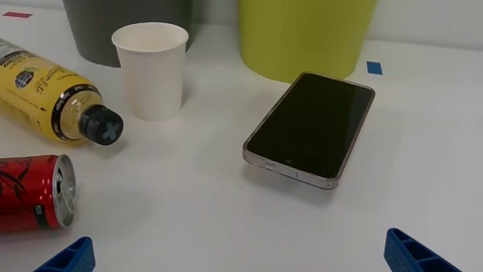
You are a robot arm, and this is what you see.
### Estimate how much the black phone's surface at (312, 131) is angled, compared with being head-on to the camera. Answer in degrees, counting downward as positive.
-55

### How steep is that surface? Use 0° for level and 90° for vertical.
1°

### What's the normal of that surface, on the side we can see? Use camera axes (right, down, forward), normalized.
(0.06, -0.80, -0.59)

